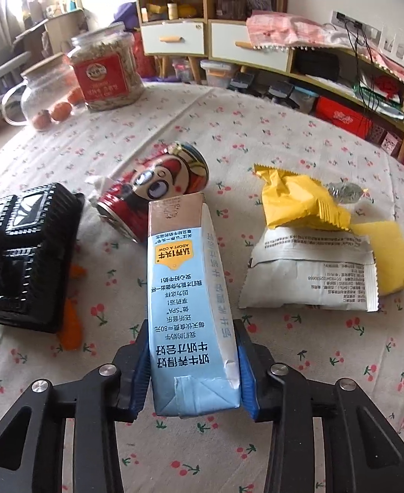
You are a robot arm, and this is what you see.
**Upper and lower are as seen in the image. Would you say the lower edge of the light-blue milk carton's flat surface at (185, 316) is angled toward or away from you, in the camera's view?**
Toward

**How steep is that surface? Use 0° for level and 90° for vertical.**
6 deg

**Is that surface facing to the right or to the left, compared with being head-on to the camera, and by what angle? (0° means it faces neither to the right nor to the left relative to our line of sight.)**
Left by 9 deg

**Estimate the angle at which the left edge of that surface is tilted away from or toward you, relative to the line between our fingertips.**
Away by 7 deg

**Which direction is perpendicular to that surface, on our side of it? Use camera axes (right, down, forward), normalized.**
[-0.09, -0.55, -0.83]

